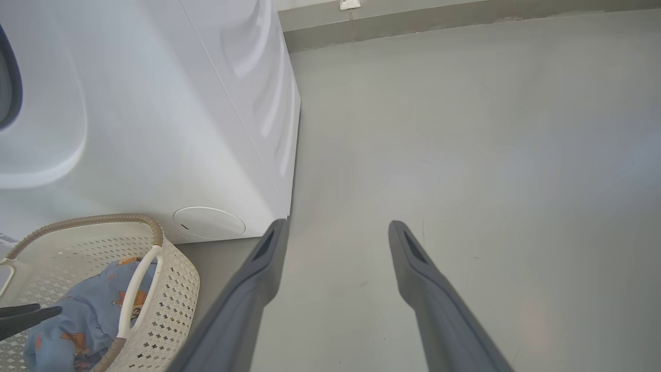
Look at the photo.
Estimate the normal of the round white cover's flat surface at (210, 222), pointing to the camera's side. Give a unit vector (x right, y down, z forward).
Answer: [0.00, 0.80, -0.60]
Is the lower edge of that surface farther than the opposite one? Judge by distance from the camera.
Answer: Yep.
